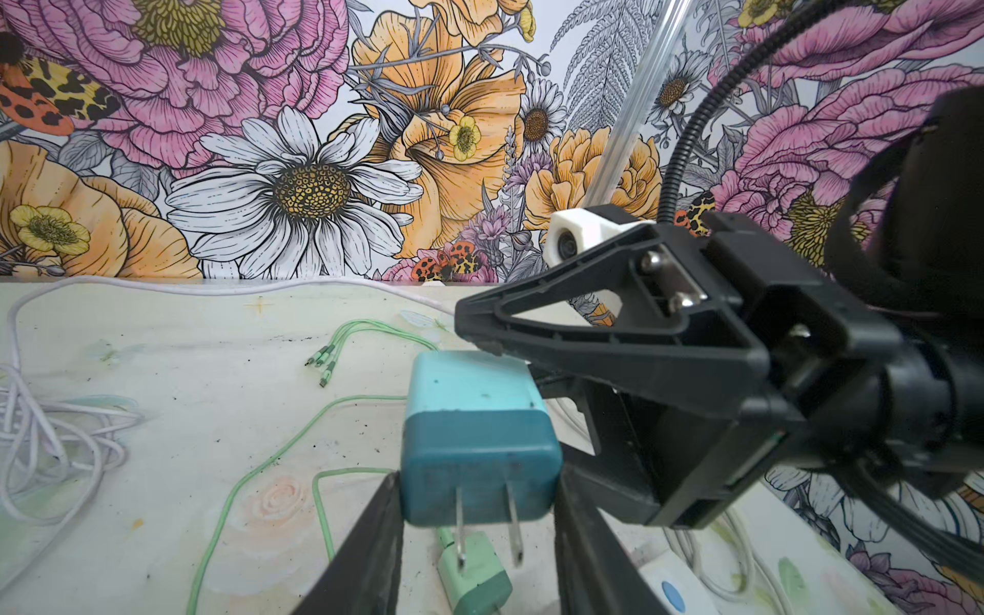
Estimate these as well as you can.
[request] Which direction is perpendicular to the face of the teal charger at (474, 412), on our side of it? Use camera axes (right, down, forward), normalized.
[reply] (0.09, -0.87, -0.48)
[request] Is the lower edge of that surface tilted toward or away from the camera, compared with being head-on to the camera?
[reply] toward
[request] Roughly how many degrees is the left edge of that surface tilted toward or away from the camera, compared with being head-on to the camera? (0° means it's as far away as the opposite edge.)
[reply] toward by 5°
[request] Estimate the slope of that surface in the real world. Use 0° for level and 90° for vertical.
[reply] 13°
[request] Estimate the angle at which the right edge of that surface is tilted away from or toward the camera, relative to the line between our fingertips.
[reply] away by 4°
